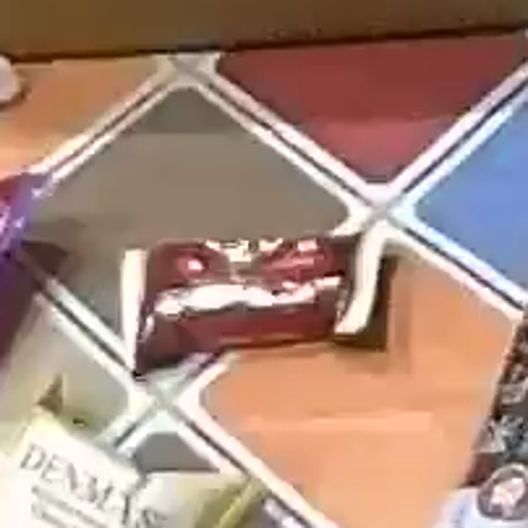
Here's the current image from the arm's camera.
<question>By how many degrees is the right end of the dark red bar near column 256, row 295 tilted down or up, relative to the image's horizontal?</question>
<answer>up by 3°</answer>
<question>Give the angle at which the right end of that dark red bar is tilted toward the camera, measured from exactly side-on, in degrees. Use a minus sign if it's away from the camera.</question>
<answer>9</answer>
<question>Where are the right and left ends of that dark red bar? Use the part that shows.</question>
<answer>column 389, row 287 and column 123, row 302</answer>
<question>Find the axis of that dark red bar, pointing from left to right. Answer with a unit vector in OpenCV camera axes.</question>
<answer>(0.99, -0.07, -0.14)</answer>
